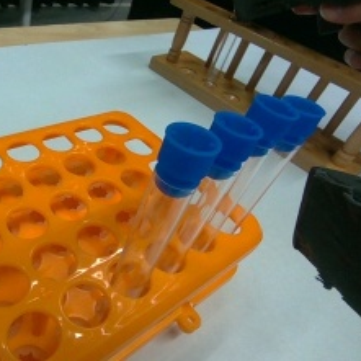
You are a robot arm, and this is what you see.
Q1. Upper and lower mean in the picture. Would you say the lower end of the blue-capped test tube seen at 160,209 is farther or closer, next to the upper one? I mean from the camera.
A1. farther

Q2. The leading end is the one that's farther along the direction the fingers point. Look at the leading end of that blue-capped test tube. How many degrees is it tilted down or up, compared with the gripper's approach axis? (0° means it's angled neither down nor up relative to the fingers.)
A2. 66 degrees down

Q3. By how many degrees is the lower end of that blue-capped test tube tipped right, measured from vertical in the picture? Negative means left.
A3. -26

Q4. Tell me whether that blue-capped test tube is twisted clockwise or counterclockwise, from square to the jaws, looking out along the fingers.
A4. clockwise

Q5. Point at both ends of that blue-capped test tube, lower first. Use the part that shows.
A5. 119,292 and 201,126

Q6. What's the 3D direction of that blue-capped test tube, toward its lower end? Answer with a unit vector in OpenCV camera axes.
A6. [-0.35, 0.71, 0.62]

